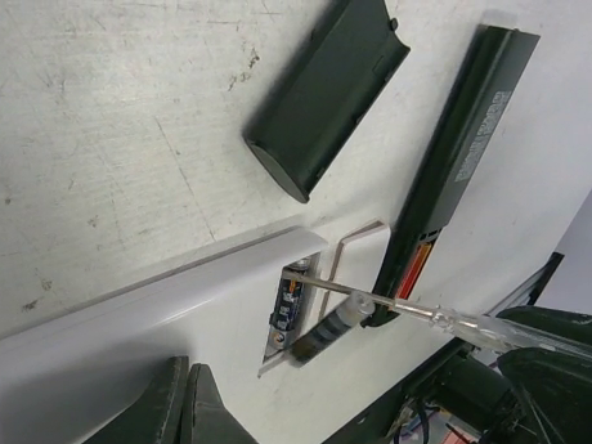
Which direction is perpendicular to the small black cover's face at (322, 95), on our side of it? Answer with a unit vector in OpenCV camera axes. [0.77, 0.37, -0.52]
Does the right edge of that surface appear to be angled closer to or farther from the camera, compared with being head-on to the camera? farther
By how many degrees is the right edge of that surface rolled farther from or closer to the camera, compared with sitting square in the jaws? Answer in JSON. {"direction": "farther", "degrees": 43}
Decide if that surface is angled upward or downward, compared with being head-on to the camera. down
